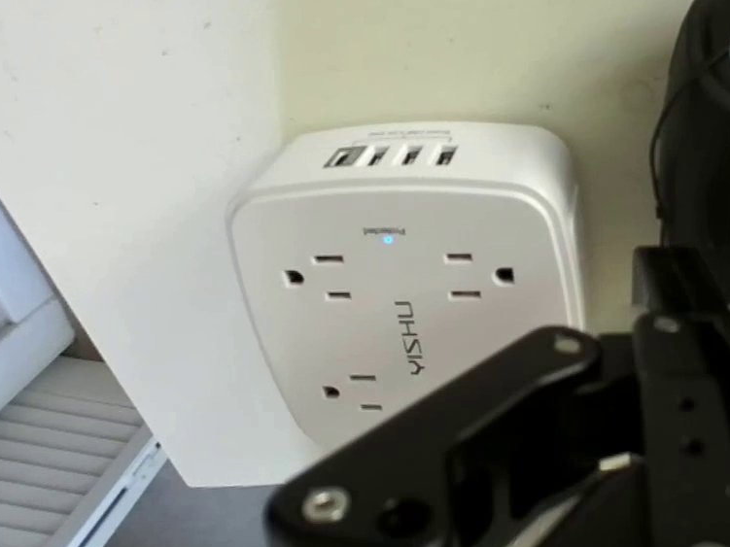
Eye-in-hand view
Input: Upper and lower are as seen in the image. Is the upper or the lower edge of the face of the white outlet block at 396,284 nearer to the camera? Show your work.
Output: Normal (right, down, forward): x=-0.32, y=0.58, z=-0.75
Result: The upper edge.
